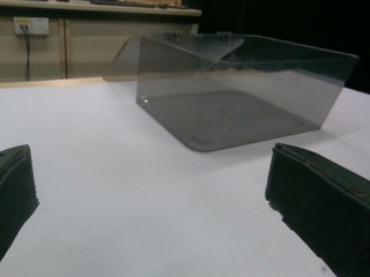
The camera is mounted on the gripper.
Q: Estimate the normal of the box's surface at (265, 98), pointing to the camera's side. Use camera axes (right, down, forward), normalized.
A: x=0.55, y=0.50, z=-0.67
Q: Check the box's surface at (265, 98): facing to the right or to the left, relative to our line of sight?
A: right
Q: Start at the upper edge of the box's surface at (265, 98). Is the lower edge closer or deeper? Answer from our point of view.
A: deeper
